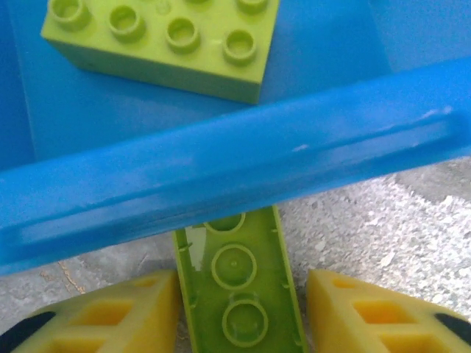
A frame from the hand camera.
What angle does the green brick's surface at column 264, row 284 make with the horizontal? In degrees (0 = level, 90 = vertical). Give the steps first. Normal (right, down, forward): (-0.06, -0.13, -0.99)
Up: (0.00, -0.06, -1.00)
Result: 5°.
